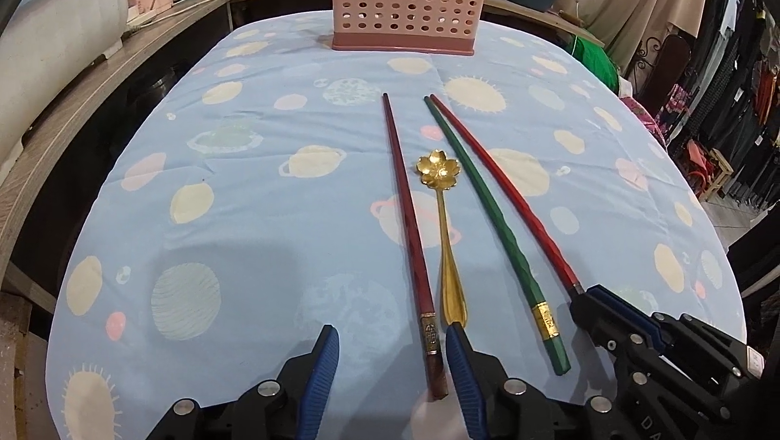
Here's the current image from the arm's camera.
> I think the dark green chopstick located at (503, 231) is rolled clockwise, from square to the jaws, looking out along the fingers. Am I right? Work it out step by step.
Ends: upper (425, 97); lower (563, 374)
Axis, lower to upper (right, down, forward): [-0.24, -0.78, 0.58]
Fingers: [-0.01, -0.16, 0.99]
Result: no
